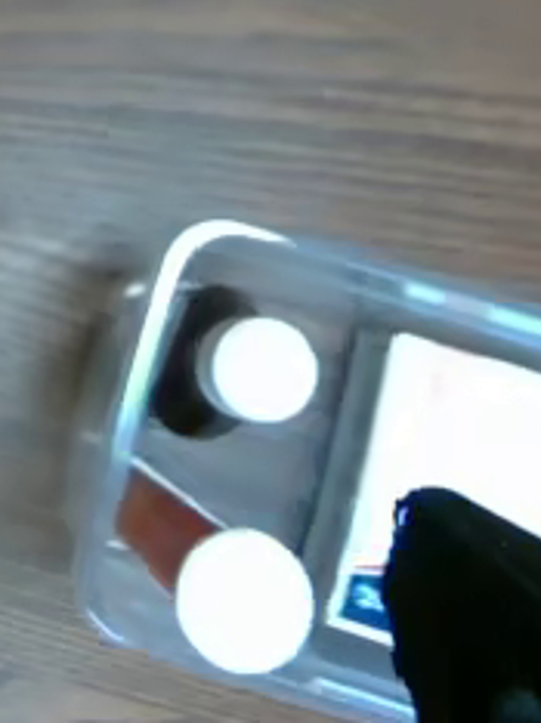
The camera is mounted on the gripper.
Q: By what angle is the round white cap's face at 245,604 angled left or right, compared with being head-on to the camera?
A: 17 deg right
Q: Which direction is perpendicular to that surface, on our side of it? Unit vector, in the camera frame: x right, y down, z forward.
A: x=0.31, y=0.05, z=-0.95
